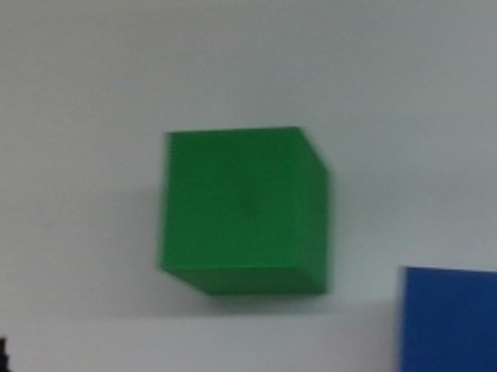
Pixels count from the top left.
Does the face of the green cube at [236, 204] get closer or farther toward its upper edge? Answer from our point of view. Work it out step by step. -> Normal (right, down, forward): x=-0.27, y=-0.31, z=-0.91
Result: Farther
